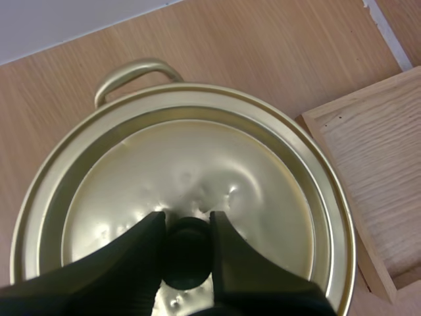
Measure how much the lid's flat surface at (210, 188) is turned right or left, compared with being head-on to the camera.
3° right.
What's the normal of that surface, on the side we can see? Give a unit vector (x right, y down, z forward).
[0.05, -0.07, -1.00]
